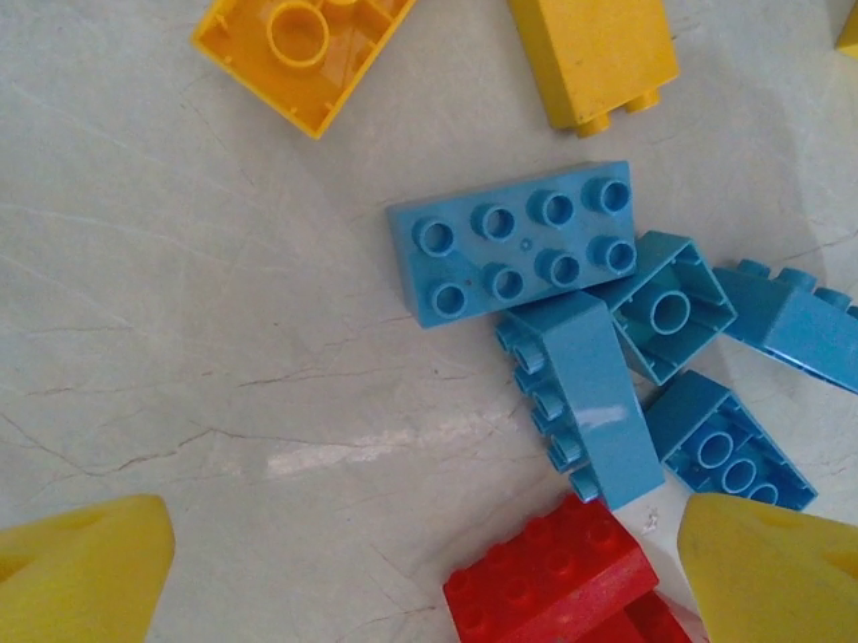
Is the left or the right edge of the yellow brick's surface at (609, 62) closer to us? Left.
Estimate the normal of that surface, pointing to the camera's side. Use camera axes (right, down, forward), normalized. (0.22, 0.29, -0.93)
